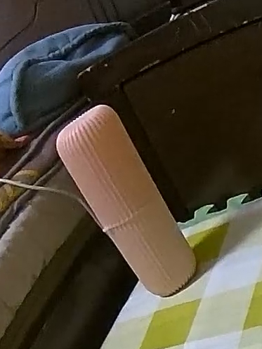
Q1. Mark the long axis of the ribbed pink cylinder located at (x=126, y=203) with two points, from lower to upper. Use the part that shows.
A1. (x=180, y=289) and (x=77, y=117)

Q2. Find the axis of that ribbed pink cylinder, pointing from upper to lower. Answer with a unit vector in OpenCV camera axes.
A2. (0.51, 0.81, 0.28)

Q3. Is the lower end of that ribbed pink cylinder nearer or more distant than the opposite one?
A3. More distant

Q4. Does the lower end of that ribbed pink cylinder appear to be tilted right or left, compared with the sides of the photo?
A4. Right

